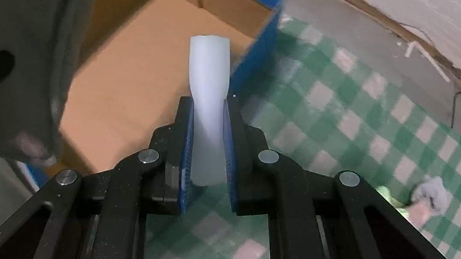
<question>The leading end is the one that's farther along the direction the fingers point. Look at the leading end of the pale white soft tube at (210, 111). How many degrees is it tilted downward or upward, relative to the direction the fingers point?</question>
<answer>Upward by 63°</answer>
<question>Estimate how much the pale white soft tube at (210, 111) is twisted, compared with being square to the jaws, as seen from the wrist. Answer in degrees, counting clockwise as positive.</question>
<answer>2</answer>
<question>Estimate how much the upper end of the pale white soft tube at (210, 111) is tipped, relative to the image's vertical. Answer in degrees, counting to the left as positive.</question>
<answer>-2</answer>
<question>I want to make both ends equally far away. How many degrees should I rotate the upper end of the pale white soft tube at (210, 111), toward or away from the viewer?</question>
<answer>Turn it away from the viewer by 4°</answer>
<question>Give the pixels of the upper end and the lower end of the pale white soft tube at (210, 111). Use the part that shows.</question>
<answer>(212, 35) and (207, 185)</answer>
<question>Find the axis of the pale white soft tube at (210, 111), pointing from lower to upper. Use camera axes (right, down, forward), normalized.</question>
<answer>[0.03, -0.99, -0.13]</answer>
